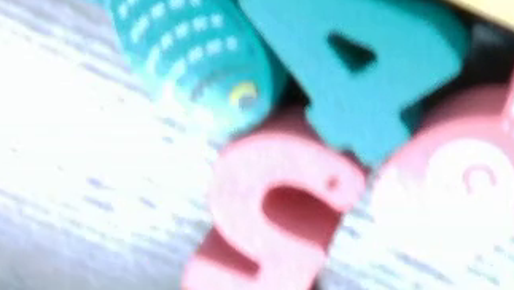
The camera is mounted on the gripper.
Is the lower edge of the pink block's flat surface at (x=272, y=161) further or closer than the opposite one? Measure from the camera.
Further
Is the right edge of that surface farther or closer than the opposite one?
Closer
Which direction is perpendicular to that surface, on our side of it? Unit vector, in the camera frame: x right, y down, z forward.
x=-0.33, y=0.50, z=-0.80
